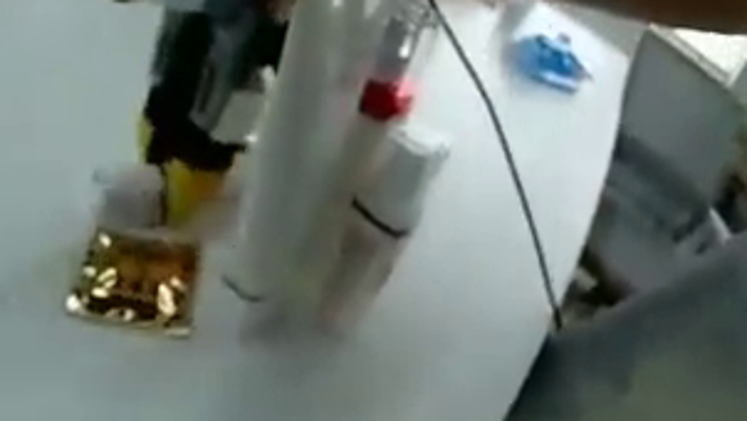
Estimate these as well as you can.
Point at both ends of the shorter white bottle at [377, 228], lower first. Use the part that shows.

[327, 327] and [423, 126]

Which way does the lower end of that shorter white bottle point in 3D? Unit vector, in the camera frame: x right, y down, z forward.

[-0.36, 0.77, 0.53]

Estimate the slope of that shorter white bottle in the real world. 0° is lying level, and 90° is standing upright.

87°.

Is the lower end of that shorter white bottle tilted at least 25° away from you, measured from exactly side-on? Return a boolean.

True

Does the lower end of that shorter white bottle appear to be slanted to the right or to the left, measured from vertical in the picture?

To the left.

